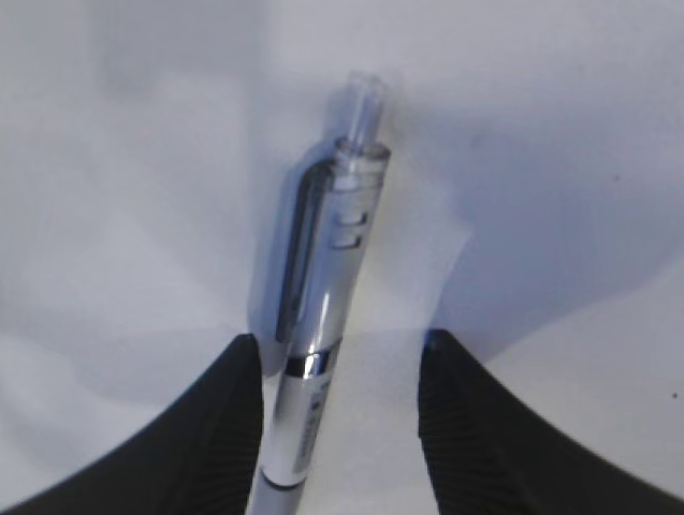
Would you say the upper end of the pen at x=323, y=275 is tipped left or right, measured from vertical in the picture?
Right.
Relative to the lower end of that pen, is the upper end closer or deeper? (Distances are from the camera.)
Closer.
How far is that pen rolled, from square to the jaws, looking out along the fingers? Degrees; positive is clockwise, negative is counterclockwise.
11
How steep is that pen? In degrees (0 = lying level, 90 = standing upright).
4°.
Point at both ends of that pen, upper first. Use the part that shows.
x=365, y=75 and x=278, y=490
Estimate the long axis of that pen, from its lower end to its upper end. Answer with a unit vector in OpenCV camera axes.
x=0.20, y=-0.90, z=-0.39
